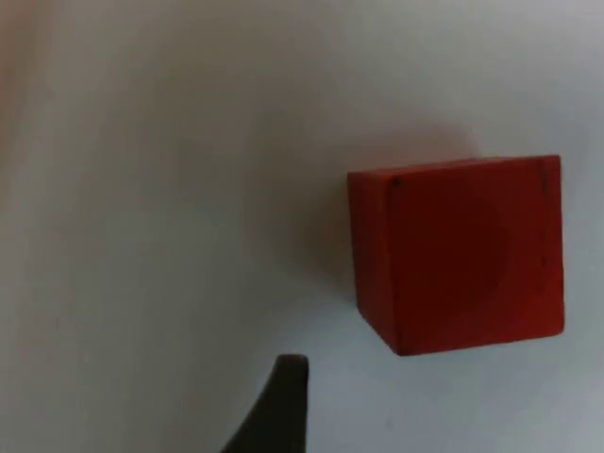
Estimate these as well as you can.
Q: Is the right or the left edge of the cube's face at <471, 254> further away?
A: the right edge
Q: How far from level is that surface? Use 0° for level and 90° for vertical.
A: 1°
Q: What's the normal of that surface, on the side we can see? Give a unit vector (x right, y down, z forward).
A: [0.11, 0.07, -0.99]
